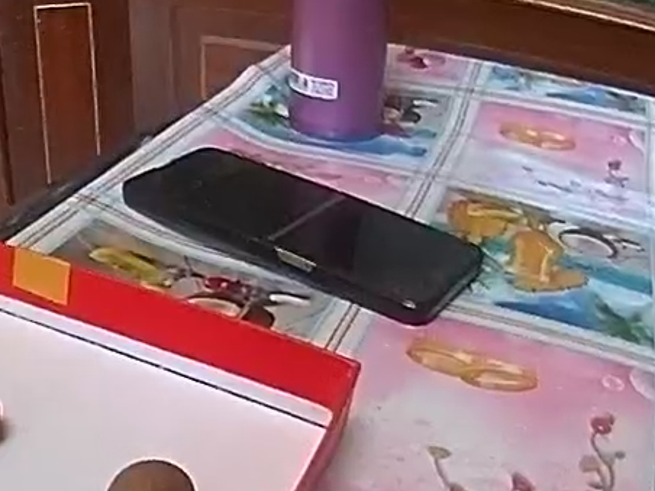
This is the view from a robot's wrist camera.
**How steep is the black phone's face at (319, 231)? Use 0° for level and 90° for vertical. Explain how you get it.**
Normal (right, down, forward): [0.12, -0.87, -0.48]
Up: [0.14, -0.87, -0.47]
Result: 1°

